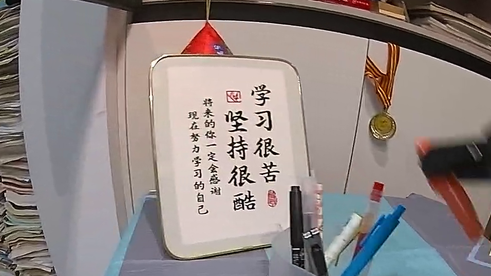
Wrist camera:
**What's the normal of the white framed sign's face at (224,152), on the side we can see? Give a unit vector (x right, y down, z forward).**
x=0.34, y=-0.19, z=-0.92

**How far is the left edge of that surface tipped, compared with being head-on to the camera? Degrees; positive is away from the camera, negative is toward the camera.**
-16

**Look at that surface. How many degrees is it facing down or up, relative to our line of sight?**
up by 9 degrees

